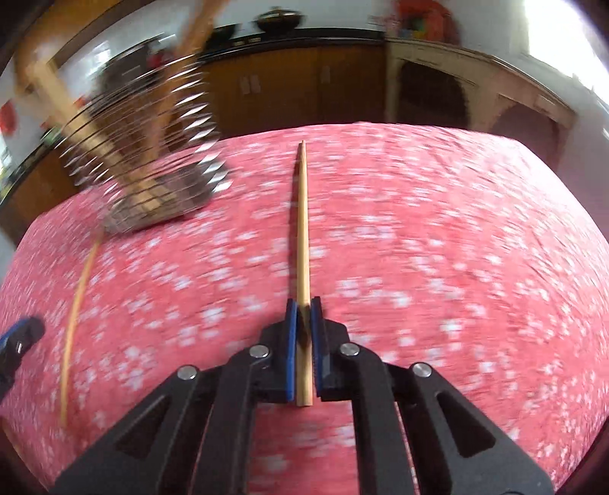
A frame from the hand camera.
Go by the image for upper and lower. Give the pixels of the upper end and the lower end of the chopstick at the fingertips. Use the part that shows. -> column 302, row 140 and column 304, row 406
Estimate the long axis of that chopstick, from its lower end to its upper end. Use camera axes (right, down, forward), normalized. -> (-0.01, -0.78, 0.63)
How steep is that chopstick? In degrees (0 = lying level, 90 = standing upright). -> 1°
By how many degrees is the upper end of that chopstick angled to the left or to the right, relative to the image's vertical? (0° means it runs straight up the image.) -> 1° left
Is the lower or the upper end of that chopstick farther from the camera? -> upper
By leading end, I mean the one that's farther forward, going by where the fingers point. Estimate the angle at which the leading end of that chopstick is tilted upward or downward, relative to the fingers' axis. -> 37° up
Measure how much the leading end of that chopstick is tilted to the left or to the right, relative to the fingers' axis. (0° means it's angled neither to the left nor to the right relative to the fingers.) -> 1° left
